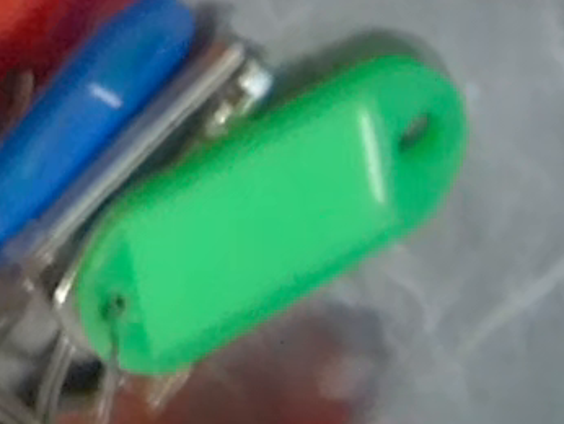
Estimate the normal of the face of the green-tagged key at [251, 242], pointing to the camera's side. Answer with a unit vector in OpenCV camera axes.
[0.59, 0.58, -0.56]
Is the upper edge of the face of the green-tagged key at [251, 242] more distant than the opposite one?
No
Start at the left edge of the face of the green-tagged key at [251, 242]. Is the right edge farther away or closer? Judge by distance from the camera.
Farther away
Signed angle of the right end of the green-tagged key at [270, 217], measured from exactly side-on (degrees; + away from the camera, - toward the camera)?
17
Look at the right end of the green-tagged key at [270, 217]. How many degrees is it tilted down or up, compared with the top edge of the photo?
Up by 34 degrees
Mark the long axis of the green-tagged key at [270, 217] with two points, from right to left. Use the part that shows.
[457, 91] and [89, 340]
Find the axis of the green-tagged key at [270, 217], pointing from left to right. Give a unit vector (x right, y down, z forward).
[0.78, -0.55, 0.30]
